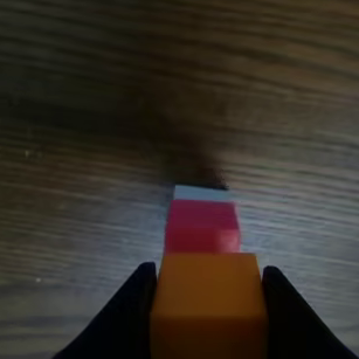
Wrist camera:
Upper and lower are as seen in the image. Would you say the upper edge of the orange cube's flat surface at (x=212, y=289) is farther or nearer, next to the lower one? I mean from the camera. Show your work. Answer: Normal (right, down, forward): (0.01, -0.91, -0.41)
Result: Farther.
